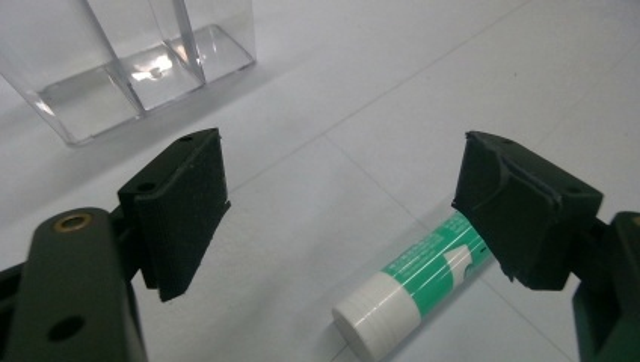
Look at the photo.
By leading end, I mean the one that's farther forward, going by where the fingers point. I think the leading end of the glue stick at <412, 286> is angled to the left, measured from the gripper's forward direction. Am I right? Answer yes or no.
No.
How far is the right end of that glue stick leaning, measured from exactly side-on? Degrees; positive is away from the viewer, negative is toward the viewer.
24
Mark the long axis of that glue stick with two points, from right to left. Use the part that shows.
<476, 229> and <347, 343>
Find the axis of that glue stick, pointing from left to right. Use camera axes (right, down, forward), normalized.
[0.79, -0.50, 0.36]
